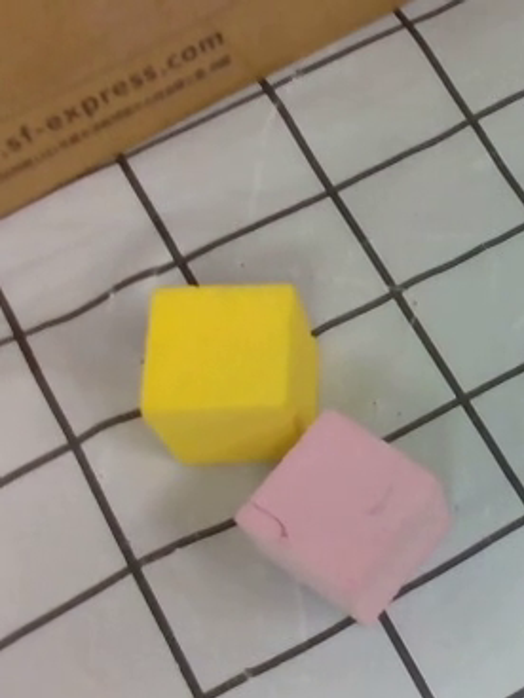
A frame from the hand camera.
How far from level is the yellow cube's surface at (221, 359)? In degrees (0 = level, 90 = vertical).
1°
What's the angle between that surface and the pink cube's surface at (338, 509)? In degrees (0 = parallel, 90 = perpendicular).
1°
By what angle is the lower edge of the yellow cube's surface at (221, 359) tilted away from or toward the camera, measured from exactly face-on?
toward by 25°
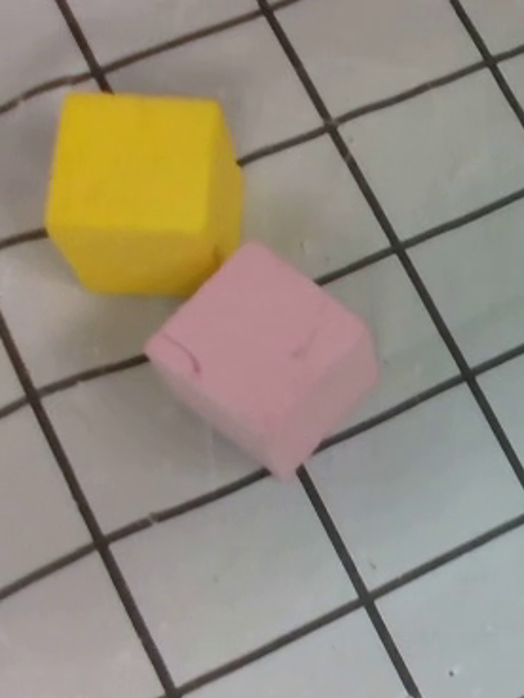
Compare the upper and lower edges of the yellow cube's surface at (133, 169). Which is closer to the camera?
lower
